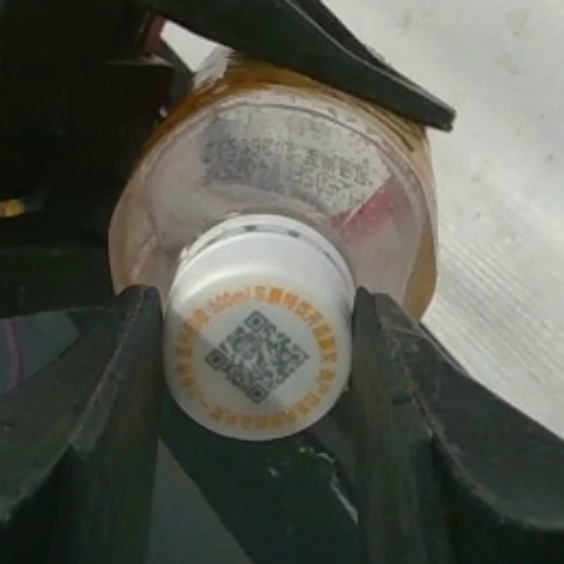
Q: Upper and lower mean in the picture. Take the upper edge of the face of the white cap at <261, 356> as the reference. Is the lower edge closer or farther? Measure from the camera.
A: farther
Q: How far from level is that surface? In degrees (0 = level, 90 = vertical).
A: 34 deg
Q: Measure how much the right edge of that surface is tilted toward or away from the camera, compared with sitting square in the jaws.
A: toward the camera by 1 deg
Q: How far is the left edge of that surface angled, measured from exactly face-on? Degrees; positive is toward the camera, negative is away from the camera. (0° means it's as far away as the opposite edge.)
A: -2
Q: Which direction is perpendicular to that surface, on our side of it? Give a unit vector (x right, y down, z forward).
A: [-0.01, 0.41, -0.91]
